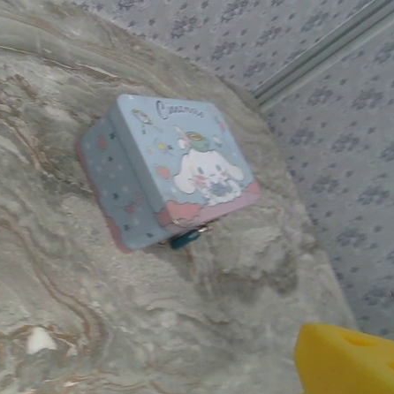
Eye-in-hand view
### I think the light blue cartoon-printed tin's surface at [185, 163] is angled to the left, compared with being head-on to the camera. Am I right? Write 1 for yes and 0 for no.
0

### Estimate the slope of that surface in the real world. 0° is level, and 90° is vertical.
1 deg

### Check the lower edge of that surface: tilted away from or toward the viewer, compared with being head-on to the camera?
Toward the viewer

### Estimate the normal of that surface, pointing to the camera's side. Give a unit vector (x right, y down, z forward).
x=0.74, y=-0.42, z=-0.53

